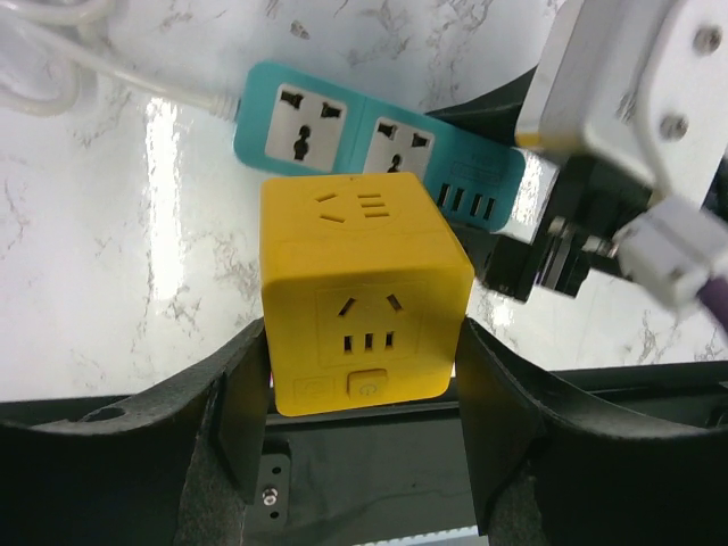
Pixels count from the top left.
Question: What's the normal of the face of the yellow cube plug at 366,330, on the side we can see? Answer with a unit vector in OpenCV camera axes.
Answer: (0.16, 0.54, -0.82)

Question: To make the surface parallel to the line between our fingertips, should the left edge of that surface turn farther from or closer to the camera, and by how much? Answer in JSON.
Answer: {"turn": "farther", "degrees": 10}

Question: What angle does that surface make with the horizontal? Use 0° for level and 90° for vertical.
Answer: 15 degrees

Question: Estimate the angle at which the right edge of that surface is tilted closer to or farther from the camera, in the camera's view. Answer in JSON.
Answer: {"direction": "farther", "degrees": 13}

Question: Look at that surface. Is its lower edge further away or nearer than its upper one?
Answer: further away

